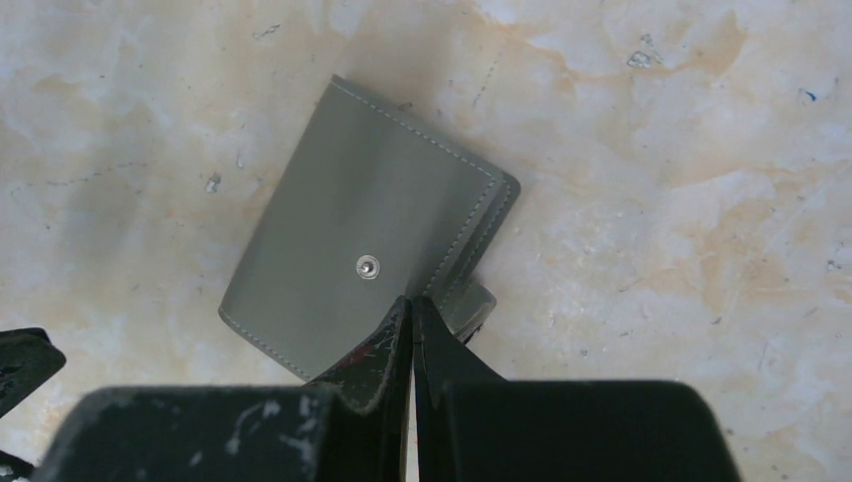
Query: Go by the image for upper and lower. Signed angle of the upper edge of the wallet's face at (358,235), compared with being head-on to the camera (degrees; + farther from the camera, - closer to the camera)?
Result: -2
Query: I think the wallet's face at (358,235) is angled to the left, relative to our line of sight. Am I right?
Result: yep
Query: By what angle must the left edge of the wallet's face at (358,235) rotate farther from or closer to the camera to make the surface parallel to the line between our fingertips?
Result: turn it 15° closer to the camera
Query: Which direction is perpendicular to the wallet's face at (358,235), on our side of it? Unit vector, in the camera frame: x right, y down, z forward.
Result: [-0.24, 0.04, -0.97]
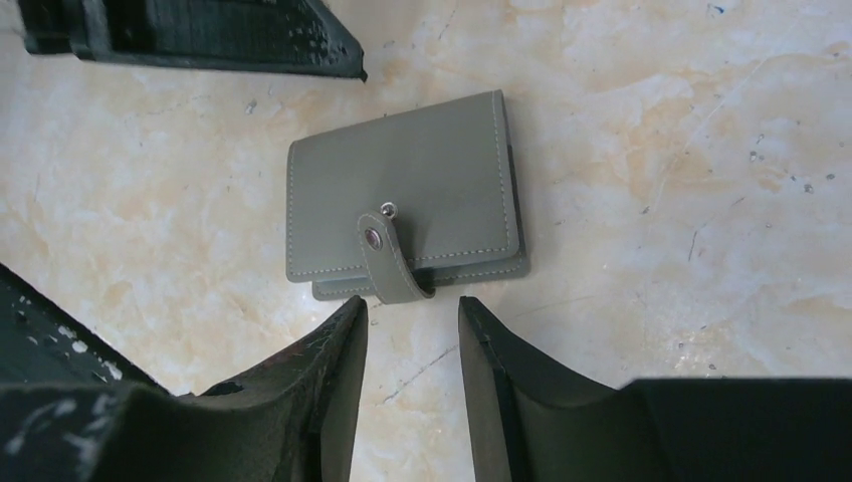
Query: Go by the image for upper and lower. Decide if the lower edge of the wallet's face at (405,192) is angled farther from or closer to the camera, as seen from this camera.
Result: closer
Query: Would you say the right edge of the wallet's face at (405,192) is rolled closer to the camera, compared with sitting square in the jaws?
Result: yep
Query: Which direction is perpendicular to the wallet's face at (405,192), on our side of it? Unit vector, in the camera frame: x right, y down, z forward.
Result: [-0.30, -0.13, -0.95]
